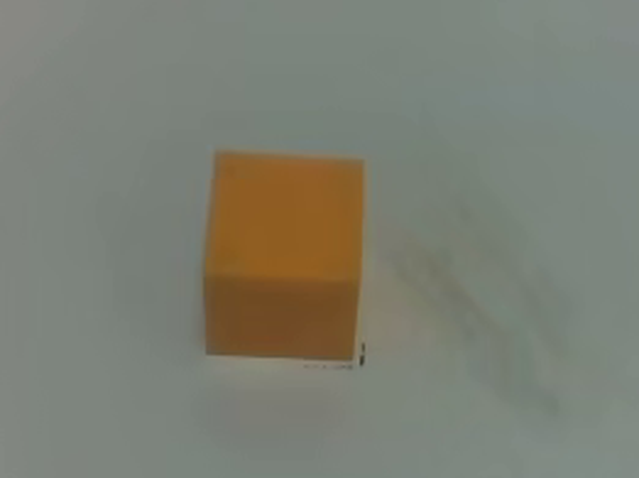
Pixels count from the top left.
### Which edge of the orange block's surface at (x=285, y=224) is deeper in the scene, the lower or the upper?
upper

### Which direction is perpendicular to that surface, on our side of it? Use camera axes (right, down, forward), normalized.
(0.02, -0.54, -0.84)

